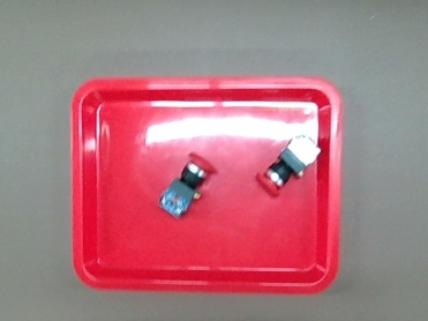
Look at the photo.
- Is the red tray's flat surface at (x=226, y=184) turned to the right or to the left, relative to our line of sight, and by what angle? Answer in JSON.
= {"direction": "left", "degrees": 2}
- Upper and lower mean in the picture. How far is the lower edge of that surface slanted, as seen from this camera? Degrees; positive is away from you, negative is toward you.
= -1
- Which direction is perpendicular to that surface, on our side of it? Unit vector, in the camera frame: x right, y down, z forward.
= x=-0.06, y=-0.06, z=-1.00
